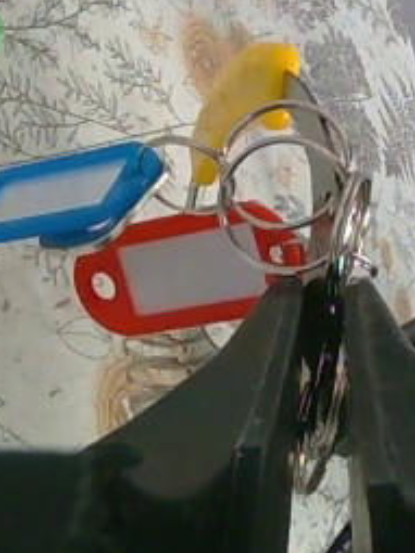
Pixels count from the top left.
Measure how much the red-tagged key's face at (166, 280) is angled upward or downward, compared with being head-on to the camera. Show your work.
Normal (right, down, forward): (-0.32, 0.31, -0.89)
Result: 20° down

